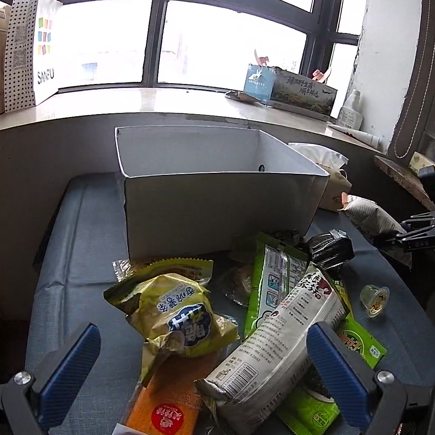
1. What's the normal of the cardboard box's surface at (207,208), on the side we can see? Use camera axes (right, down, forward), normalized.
(0.39, 0.56, -0.73)
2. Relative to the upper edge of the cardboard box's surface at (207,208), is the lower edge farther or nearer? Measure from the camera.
farther
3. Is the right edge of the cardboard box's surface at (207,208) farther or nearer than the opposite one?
farther
